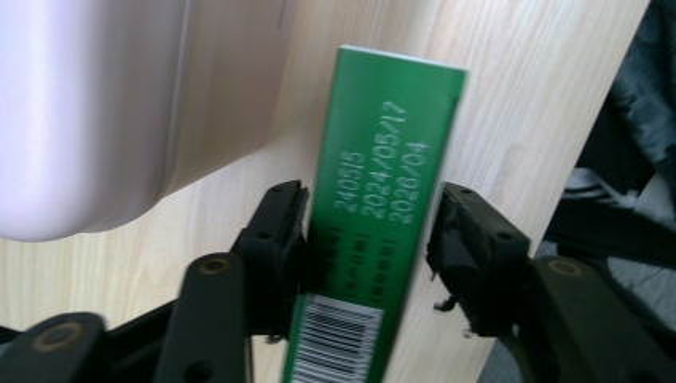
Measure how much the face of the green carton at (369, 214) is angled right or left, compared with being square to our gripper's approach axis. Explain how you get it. Normal (right, down, forward): (-0.10, 0.24, -0.97)
Fingers: (0.00, -0.30, 0.95)
Result: Left by 6°.
